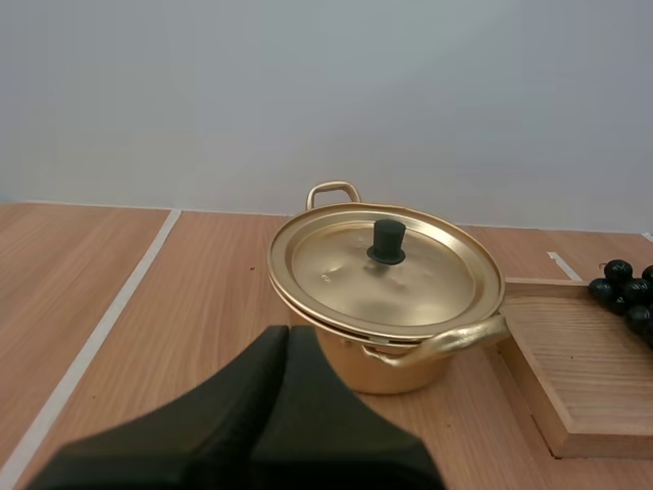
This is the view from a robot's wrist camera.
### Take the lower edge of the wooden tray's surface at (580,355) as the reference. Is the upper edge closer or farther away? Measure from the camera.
Farther away.

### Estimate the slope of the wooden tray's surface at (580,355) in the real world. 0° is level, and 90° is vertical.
0 deg.

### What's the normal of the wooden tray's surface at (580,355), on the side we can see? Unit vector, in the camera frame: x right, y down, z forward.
(0.07, -0.86, -0.51)

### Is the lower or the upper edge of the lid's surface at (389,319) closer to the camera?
Lower.

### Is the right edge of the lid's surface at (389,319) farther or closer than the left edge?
Farther.

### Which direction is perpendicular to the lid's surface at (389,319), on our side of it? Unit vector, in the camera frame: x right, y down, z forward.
(0.08, -0.85, -0.52)

